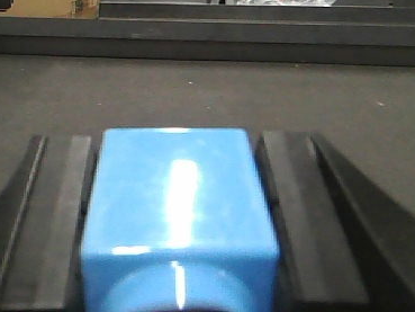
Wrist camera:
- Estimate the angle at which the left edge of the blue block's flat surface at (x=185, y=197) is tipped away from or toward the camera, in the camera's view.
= 2 degrees toward
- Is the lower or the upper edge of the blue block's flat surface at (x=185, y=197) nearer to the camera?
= Lower
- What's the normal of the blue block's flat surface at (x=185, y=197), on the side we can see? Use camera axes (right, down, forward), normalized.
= (0.04, -0.84, -0.55)
